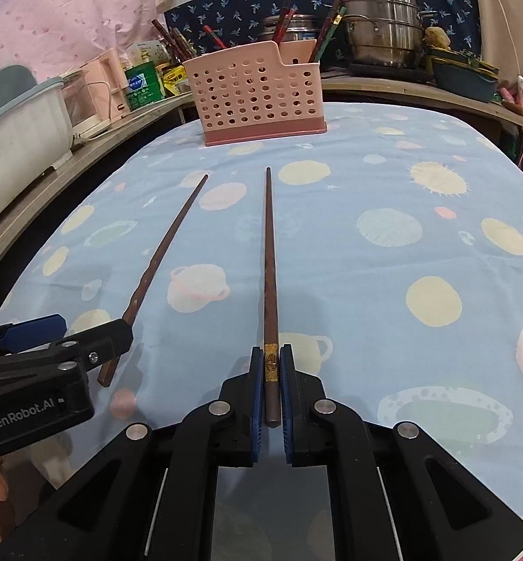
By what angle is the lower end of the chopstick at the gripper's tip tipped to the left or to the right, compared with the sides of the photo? To the right by 1°.
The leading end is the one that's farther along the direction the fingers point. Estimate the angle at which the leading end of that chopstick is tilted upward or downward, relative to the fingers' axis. Upward by 33°.
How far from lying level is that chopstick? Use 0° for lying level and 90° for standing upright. 3°.
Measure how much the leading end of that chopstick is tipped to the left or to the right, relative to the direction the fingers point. To the left by 1°.
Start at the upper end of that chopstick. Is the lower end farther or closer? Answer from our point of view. Closer.
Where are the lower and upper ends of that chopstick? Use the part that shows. [272, 427] and [268, 167]
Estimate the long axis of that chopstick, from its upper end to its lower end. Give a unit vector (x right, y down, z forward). (-0.01, 0.72, -0.70)
